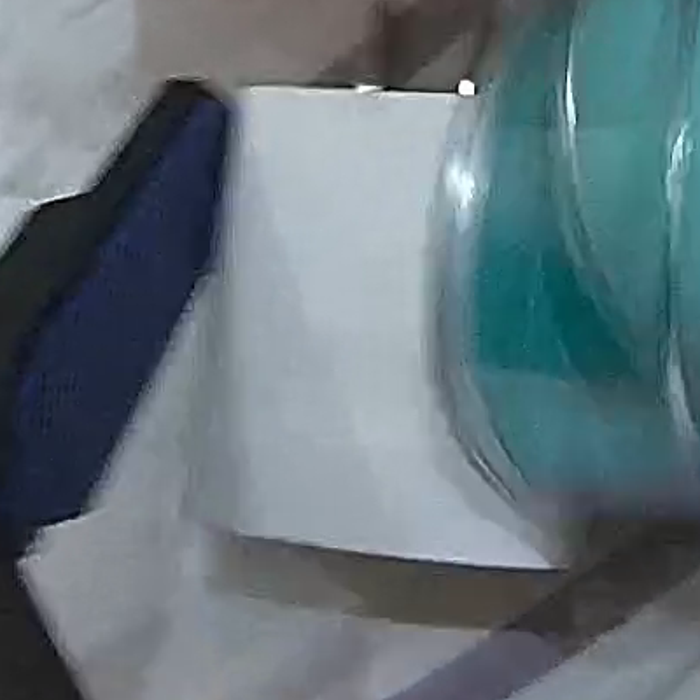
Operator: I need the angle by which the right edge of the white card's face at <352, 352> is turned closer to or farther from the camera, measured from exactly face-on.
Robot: Closer by 20°
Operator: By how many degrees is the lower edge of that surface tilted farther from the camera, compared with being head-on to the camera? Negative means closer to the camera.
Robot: -1
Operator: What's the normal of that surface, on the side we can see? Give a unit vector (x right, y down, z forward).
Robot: (-0.34, -0.02, -0.94)
